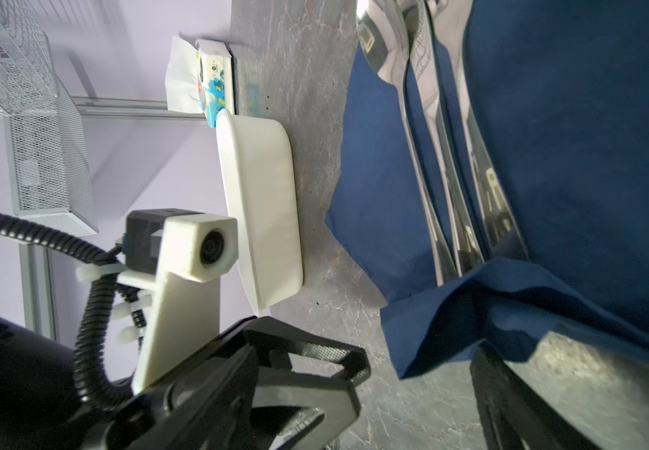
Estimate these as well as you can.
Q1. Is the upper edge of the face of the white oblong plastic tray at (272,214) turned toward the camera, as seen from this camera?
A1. yep

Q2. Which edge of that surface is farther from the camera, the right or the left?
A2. the right edge

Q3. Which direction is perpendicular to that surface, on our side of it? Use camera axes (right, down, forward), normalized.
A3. x=0.63, y=0.18, z=-0.76

